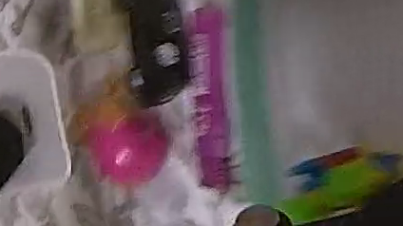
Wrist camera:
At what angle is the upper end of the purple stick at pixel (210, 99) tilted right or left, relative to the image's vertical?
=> Left by 3 degrees.
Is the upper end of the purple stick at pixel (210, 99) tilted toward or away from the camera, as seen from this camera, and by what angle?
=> Toward the camera by 1 degree.
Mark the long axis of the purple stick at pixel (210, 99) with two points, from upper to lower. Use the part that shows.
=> (208, 6) and (218, 192)
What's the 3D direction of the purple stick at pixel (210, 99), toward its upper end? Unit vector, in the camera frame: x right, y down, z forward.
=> [-0.02, -1.00, -0.03]
